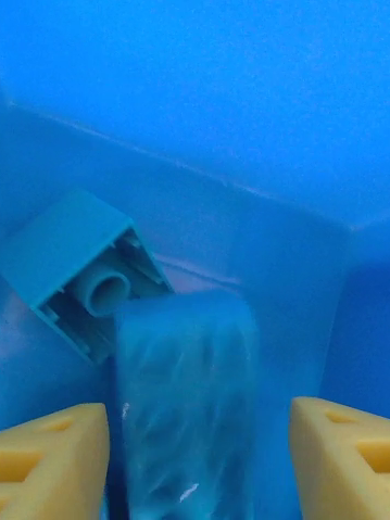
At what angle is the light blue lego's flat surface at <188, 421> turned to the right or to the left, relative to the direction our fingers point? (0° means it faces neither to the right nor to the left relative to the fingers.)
Right by 11 degrees
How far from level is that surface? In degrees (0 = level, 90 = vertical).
9 degrees
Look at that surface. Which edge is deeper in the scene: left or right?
Right
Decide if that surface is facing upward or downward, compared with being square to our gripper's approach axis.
Up
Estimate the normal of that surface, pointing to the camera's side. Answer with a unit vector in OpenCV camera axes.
(0.17, 0.04, -0.98)
